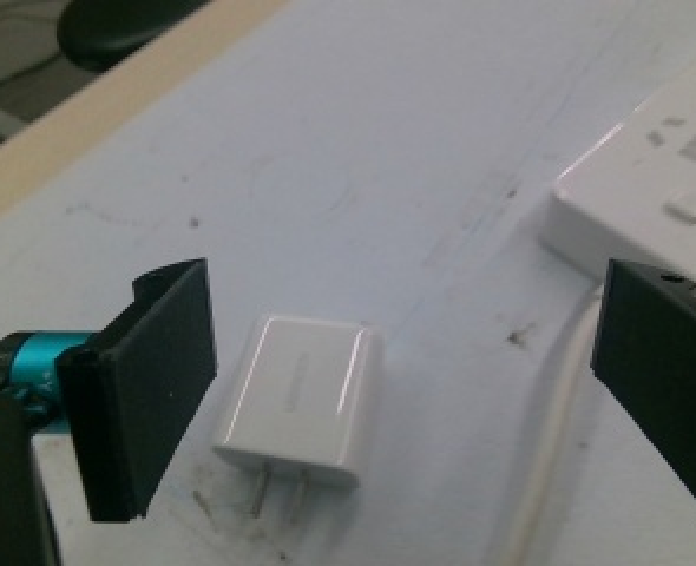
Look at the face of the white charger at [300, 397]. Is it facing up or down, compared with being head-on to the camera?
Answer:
Up.
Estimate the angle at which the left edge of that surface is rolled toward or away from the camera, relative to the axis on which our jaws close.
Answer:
Away by 1 degree.
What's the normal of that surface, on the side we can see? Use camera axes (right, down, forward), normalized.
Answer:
x=-0.03, y=-0.57, z=-0.82
